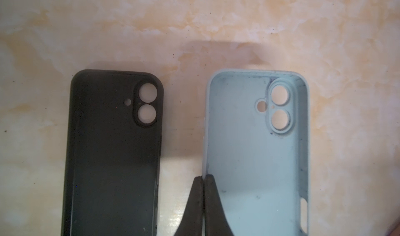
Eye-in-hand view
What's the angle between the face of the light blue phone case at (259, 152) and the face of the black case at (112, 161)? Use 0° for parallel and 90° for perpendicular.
2 degrees.

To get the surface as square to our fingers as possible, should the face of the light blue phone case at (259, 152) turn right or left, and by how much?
Turn it left by 5 degrees.

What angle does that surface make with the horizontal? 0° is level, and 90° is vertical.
2 degrees.

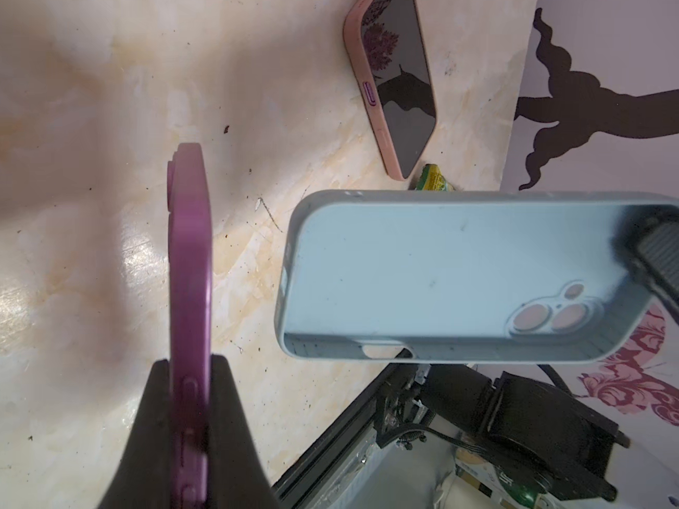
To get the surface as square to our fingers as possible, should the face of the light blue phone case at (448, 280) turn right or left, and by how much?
0 degrees.

